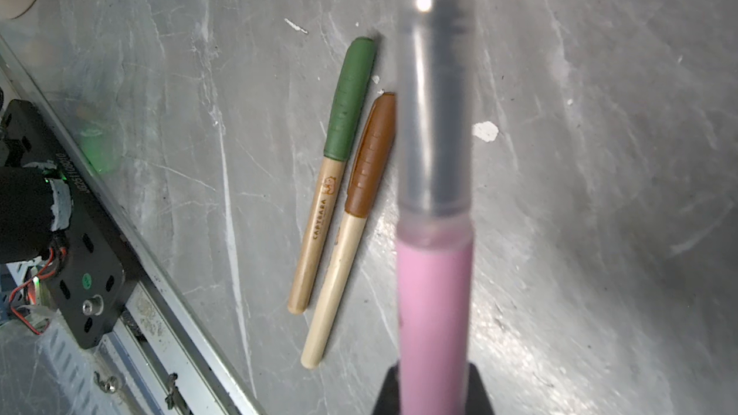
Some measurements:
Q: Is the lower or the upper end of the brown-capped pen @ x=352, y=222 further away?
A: Lower.
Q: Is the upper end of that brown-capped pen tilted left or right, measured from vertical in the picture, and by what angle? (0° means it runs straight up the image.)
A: 17° right.
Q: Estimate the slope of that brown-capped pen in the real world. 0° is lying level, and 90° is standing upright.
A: 2°.
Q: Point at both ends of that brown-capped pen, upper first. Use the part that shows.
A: x=392, y=93 and x=308, y=368
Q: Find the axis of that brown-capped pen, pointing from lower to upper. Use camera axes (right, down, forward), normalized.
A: (0.29, -0.92, -0.27)
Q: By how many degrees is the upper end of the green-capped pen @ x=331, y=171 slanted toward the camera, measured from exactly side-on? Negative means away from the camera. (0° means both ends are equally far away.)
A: 13
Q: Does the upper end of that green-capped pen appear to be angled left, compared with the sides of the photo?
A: No.
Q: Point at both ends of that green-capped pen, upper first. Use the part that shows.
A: x=365, y=36 and x=296, y=313
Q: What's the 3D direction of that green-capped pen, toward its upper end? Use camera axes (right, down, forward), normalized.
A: (0.25, -0.93, -0.25)
